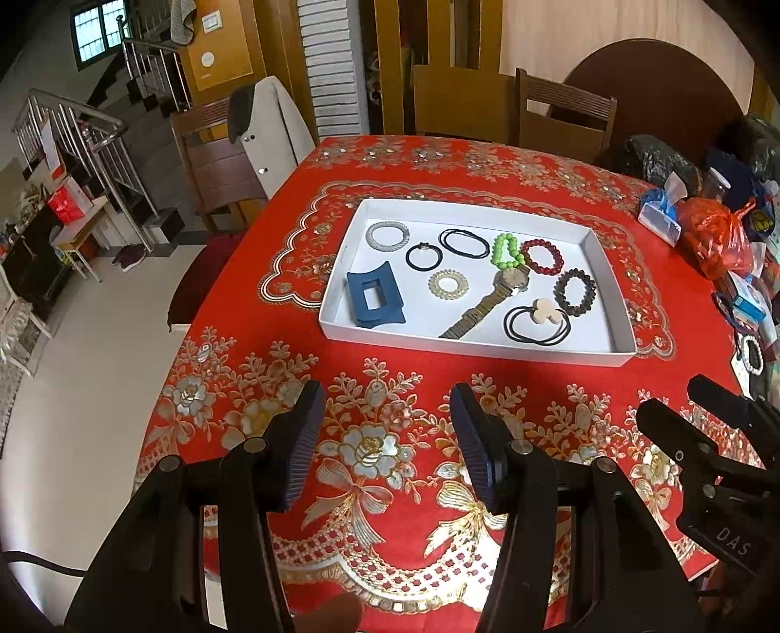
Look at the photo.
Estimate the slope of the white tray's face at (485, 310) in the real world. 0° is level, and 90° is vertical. 1°
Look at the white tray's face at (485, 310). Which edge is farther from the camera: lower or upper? Upper
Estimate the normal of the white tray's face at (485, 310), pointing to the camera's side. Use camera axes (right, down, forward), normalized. [-0.04, -0.56, -0.82]
